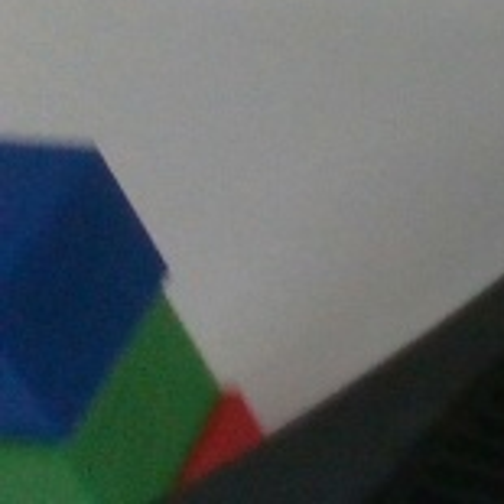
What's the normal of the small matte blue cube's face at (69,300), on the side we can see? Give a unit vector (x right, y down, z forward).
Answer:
[0.85, 0.16, -0.50]
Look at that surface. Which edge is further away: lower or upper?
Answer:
the lower edge
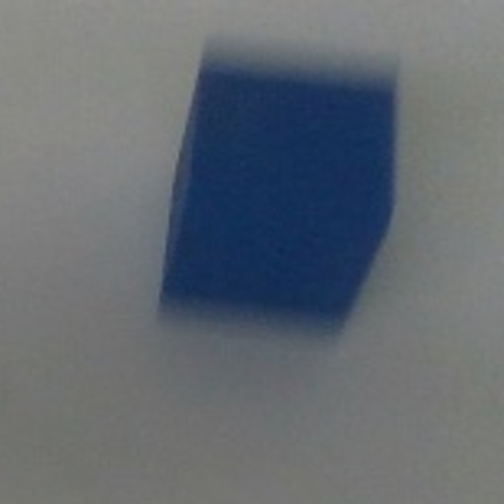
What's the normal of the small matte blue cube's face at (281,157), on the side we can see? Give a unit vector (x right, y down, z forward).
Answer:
[0.18, -0.63, -0.75]
